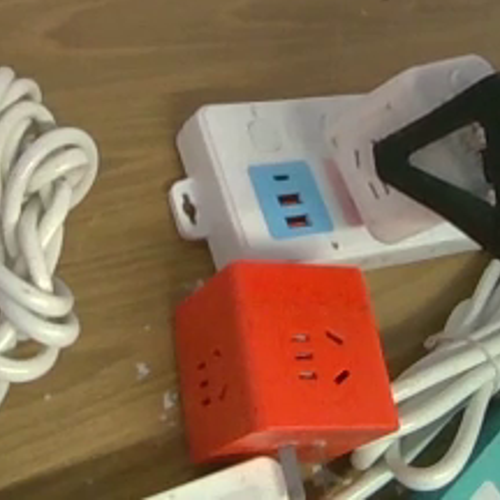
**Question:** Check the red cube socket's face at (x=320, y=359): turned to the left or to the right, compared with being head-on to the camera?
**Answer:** to the right

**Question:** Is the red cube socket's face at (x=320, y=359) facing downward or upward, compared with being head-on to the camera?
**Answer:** upward

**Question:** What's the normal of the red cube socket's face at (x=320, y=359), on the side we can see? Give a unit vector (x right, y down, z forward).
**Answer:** [0.45, -0.39, -0.81]

